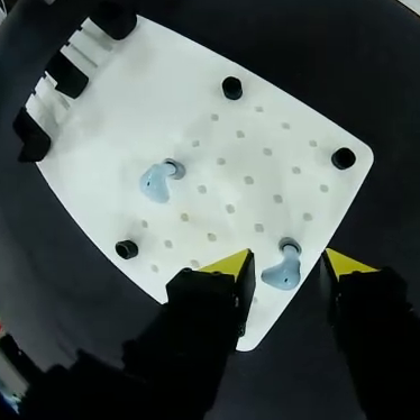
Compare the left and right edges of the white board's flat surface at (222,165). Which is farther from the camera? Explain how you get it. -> Normal (right, down, forward): (-0.22, 0.02, -0.98)
Result: left
